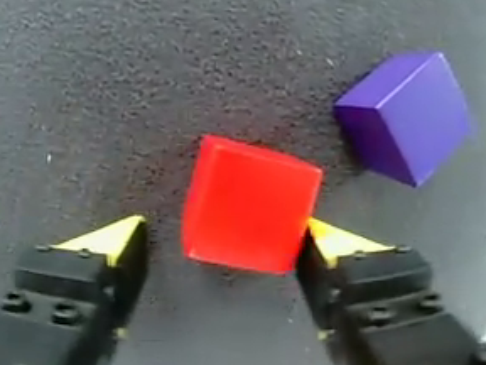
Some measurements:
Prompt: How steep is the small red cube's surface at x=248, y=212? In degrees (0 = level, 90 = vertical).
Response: 4 deg

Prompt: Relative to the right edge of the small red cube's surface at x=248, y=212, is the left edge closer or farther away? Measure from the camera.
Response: closer

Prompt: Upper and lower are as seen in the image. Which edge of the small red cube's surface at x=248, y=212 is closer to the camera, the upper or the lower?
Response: the upper edge

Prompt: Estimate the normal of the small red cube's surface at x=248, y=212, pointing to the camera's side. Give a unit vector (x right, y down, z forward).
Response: (0.15, 0.29, -0.95)

